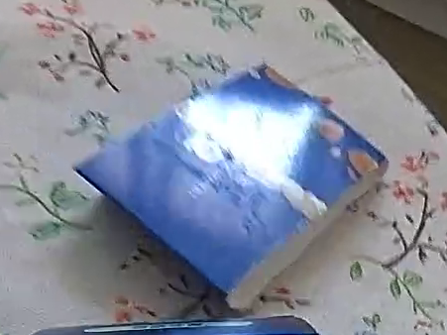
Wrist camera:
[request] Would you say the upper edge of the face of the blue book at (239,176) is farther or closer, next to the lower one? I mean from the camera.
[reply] Farther.
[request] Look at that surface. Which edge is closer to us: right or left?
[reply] Left.
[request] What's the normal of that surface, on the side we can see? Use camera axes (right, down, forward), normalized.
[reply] (0.28, -0.66, -0.70)
